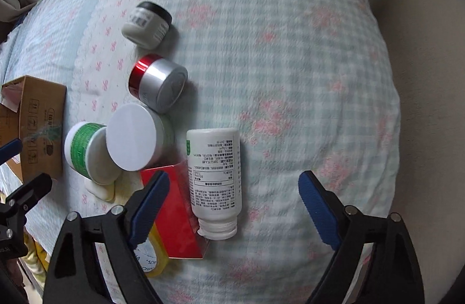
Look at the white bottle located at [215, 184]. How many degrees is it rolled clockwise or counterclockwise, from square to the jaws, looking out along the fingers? counterclockwise by 2 degrees
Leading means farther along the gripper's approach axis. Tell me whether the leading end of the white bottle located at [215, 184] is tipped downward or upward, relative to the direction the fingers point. upward
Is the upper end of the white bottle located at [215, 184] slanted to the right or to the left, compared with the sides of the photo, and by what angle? to the left by 3 degrees
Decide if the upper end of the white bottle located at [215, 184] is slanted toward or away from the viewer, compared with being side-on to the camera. toward the viewer
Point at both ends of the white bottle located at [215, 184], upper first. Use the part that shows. [213, 128] and [219, 239]
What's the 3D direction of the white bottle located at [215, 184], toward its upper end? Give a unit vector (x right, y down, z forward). (-0.03, -0.99, -0.14)
